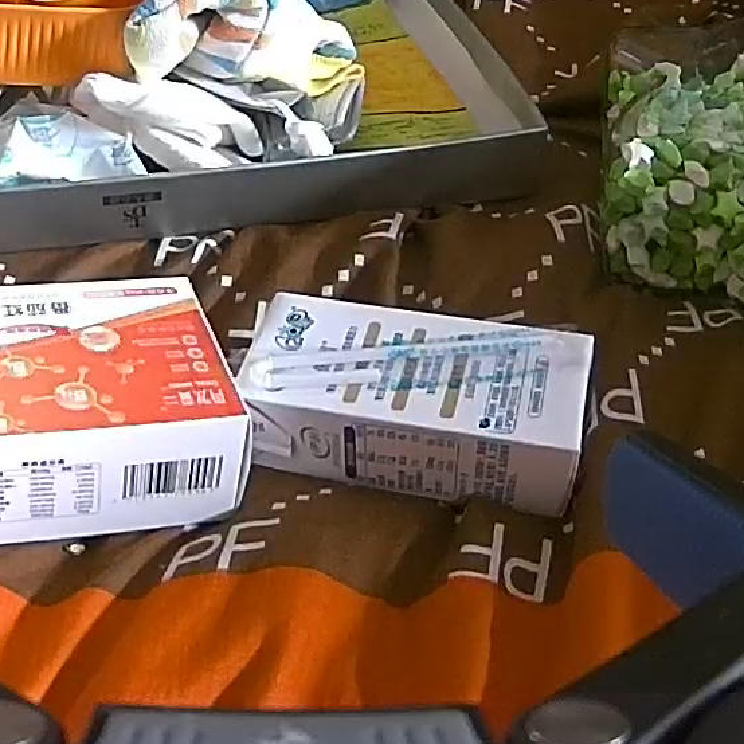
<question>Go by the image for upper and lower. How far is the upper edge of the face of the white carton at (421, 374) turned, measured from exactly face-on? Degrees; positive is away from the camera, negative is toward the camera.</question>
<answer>43</answer>
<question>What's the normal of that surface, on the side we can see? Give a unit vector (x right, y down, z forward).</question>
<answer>[-0.03, -0.68, -0.73]</answer>
